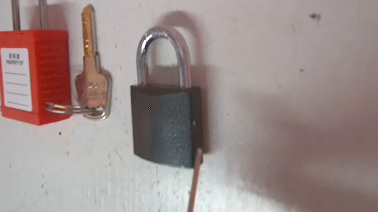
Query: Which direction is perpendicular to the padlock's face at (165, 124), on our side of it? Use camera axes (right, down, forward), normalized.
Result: [-0.53, 0.16, -0.83]
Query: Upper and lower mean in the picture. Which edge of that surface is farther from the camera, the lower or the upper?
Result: Lower
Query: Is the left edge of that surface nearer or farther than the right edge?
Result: Farther
